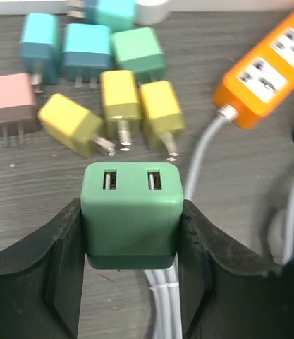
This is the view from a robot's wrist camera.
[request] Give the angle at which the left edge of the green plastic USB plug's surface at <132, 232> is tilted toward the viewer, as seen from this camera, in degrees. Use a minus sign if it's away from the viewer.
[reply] 0
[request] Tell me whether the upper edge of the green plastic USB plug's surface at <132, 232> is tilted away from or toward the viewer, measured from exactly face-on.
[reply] Toward
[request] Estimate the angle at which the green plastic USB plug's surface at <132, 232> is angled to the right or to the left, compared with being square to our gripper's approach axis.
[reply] 0°
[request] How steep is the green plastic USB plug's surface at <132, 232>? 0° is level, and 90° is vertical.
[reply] 47°
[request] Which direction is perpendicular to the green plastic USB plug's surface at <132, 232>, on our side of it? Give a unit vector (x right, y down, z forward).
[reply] (0.04, 0.52, -0.85)
